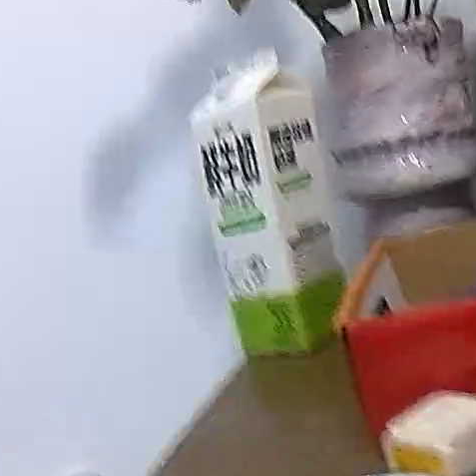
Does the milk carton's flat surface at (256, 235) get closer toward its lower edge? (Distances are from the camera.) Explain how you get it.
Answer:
Normal (right, down, forward): (-0.63, 0.25, -0.73)
Result: No.
